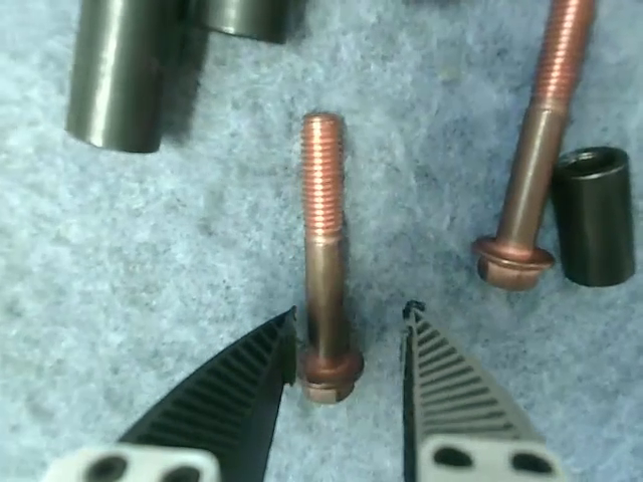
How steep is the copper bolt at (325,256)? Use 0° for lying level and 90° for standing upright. 6 deg.
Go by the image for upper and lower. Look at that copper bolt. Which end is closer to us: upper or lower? Upper.
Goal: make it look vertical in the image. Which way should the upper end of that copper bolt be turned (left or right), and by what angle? Turn it 3 deg right.
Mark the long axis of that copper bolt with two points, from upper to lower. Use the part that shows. (318,113) and (332,402)
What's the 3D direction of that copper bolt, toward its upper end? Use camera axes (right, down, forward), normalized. [-0.05, -0.93, -0.36]
